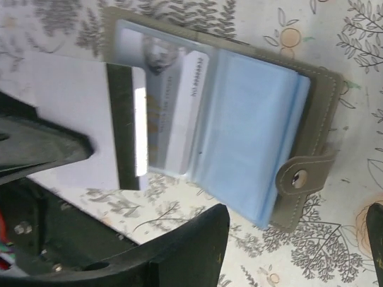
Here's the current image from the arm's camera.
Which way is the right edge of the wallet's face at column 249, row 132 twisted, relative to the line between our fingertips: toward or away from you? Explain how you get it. Normal (right, down, forward): x=-0.78, y=0.04, z=-0.63
Line between the fingertips: x=0.94, y=-0.02, z=-0.34
Result: Toward me
